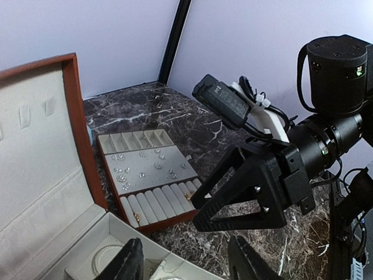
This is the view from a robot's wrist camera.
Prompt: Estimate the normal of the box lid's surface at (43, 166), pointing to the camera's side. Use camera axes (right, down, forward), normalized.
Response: x=0.91, y=0.23, z=-0.34

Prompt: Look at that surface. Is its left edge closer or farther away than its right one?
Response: closer

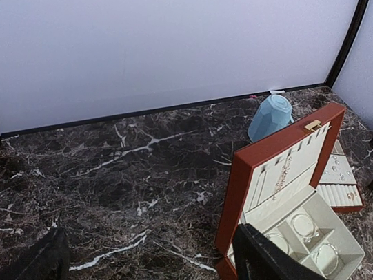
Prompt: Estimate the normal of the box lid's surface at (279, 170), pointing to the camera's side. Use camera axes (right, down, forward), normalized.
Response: x=0.54, y=0.48, z=-0.70

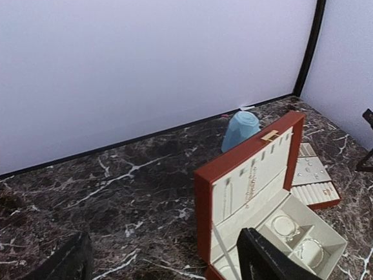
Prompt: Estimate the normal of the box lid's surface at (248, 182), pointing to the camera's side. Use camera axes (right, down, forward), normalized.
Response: x=0.62, y=0.33, z=-0.71

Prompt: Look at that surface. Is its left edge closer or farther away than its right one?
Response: closer

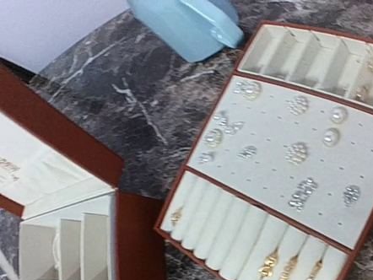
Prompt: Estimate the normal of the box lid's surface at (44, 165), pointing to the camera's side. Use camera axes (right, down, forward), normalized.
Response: x=-0.15, y=0.78, z=-0.60

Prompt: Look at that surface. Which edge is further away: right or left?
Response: left

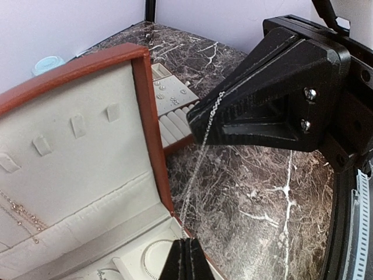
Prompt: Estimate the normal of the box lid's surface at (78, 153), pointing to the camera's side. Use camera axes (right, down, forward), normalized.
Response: x=0.62, y=0.51, z=-0.60

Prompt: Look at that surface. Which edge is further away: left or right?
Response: right

